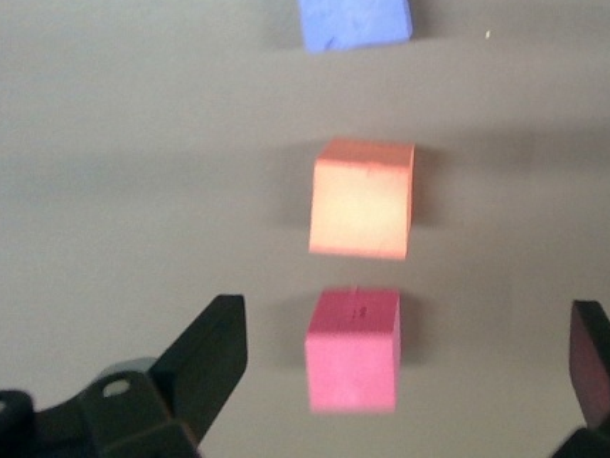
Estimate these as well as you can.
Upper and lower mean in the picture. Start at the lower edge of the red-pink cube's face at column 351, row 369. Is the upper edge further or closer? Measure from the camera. Closer
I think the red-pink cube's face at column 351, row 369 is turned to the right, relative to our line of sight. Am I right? Nope
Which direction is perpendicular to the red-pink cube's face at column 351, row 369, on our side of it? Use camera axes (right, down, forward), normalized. x=-0.22, y=0.40, z=-0.89
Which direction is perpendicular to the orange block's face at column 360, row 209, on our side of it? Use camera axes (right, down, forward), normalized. x=-0.21, y=0.41, z=-0.88
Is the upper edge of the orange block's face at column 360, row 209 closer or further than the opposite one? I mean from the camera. Closer
